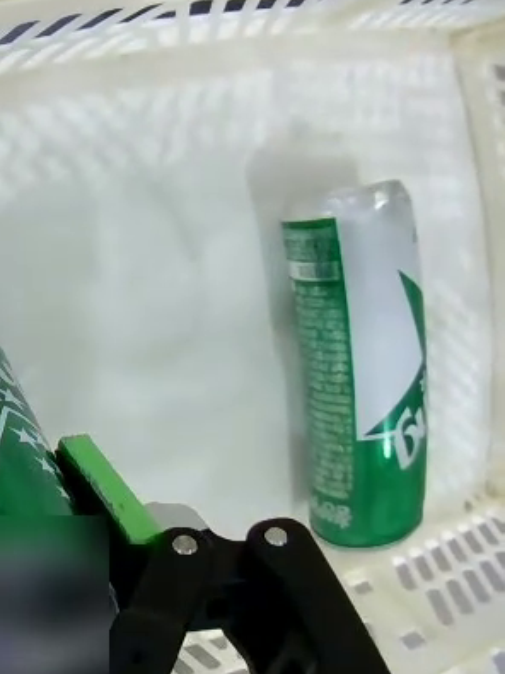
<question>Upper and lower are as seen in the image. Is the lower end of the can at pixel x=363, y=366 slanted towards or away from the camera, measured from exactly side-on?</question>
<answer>Away.</answer>
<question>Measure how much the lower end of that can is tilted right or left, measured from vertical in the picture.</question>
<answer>Right by 4 degrees.</answer>
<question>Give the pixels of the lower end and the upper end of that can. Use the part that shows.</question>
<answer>x=364, y=546 and x=341, y=188</answer>
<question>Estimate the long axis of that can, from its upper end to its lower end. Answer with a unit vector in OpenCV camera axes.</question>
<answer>[0.14, 0.96, 0.25]</answer>
